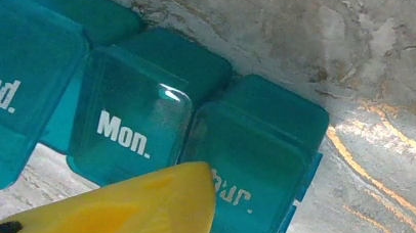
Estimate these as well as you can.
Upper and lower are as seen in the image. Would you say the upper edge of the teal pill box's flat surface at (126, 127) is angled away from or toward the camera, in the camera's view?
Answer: toward
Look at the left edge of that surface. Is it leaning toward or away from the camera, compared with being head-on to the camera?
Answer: away
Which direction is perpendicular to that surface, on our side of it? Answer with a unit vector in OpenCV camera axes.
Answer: x=-0.44, y=0.46, z=-0.77
